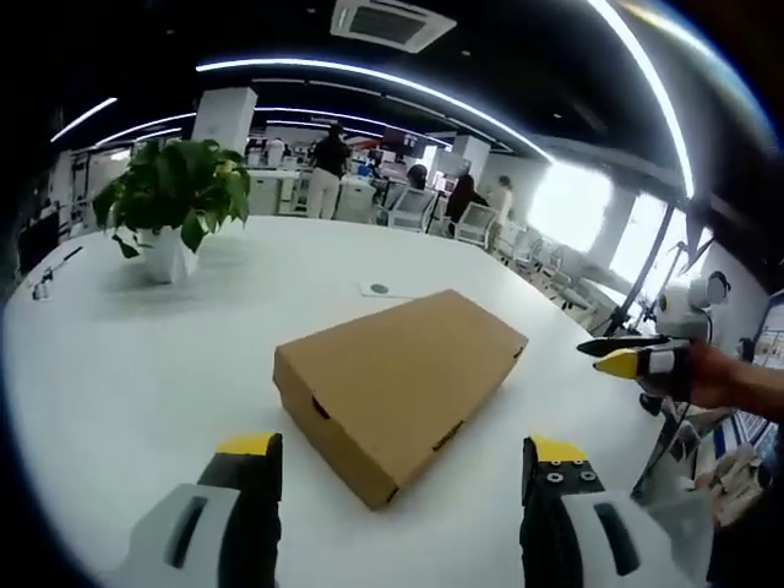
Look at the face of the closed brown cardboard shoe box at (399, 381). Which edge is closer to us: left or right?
The left edge

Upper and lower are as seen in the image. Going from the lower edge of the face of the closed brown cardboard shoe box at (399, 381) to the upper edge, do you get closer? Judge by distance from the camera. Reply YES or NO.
NO

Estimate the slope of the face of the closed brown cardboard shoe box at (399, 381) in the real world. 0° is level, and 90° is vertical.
0°

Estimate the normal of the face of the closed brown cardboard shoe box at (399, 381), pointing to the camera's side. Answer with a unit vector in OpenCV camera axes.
(0.23, -0.86, -0.45)

